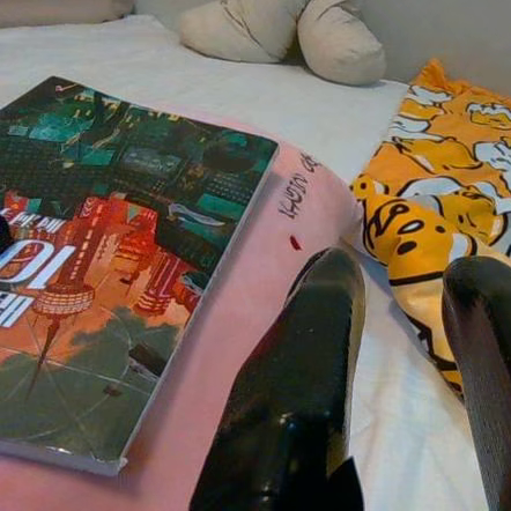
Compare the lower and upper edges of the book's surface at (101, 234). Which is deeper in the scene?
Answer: The upper edge
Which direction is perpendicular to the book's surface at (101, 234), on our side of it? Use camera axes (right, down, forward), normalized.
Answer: x=0.13, y=-0.71, z=-0.70
